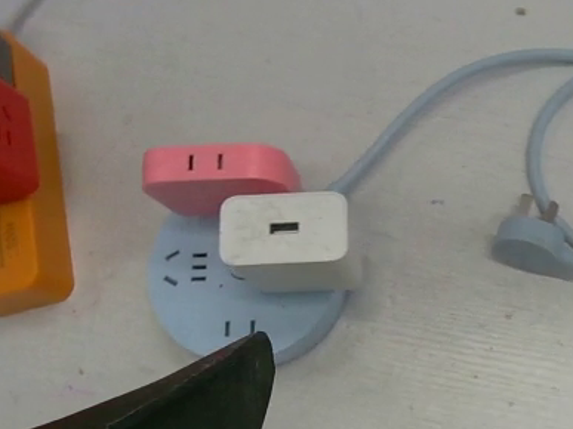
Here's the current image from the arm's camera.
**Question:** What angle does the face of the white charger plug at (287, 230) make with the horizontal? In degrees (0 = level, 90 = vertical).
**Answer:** 2°

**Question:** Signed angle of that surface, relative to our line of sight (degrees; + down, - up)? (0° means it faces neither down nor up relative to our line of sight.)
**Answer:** -17

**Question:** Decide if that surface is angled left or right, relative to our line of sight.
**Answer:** left

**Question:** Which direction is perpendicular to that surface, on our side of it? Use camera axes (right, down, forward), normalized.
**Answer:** (-0.22, -0.32, -0.92)

